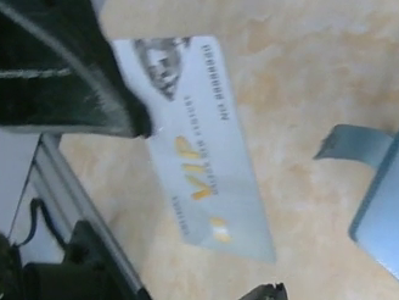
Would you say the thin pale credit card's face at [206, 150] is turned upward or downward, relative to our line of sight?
downward
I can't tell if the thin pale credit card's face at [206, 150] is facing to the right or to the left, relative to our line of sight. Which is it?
to the left
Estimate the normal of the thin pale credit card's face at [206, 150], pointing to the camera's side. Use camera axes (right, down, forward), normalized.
x=-0.69, y=0.37, z=-0.63
